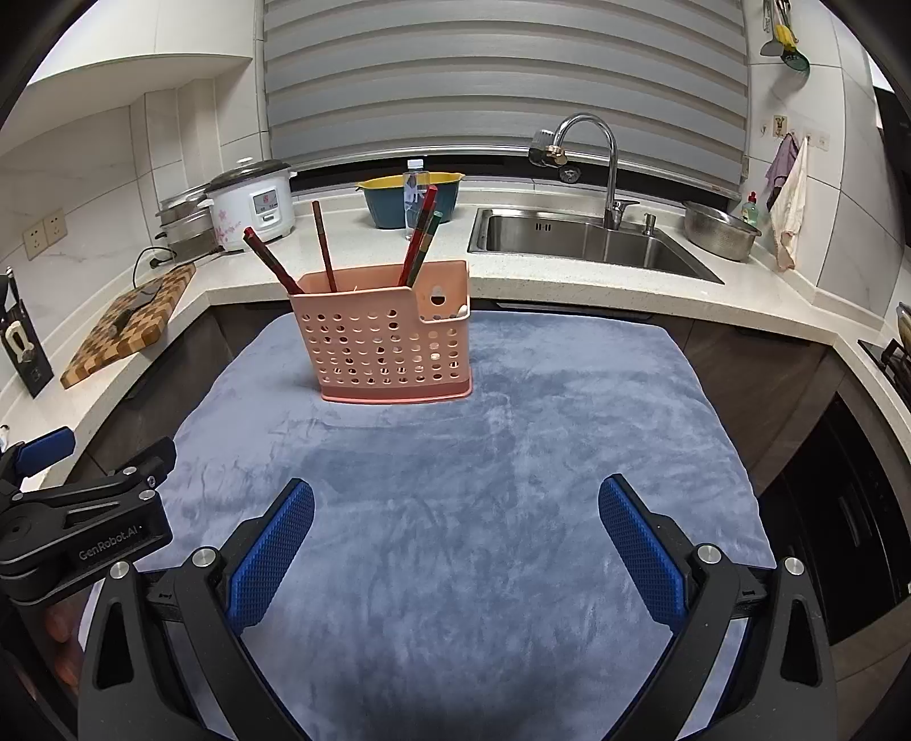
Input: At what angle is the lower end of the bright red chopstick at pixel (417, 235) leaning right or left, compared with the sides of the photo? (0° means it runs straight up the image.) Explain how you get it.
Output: Ends: lower (401, 286); upper (435, 185)
Result: 19 degrees left
